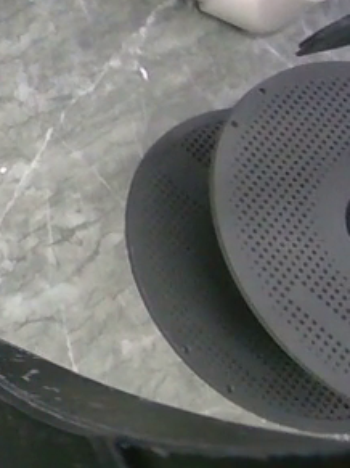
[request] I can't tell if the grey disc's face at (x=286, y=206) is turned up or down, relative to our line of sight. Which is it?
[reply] up
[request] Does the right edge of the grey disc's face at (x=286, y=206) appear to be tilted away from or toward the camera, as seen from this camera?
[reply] away
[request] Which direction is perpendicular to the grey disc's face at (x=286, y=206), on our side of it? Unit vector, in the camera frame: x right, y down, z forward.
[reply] [0.64, -0.26, -0.72]
